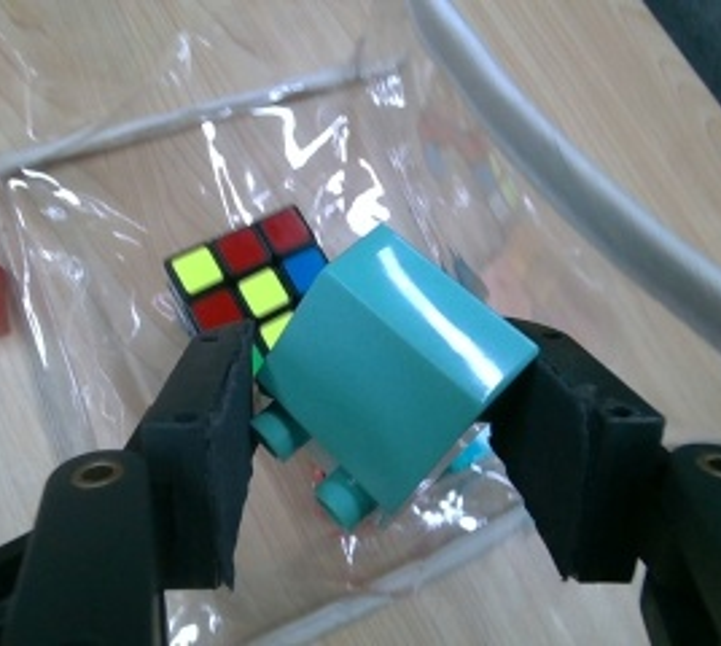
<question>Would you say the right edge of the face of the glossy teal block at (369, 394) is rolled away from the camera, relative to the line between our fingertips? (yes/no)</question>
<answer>no</answer>
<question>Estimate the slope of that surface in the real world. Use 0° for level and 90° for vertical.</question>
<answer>45°</answer>
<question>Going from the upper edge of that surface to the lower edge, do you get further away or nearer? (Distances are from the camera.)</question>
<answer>further away</answer>
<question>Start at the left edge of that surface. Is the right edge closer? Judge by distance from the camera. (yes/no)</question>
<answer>yes</answer>
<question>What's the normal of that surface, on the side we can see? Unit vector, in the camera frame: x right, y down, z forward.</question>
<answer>x=-0.43, y=0.16, z=-0.89</answer>
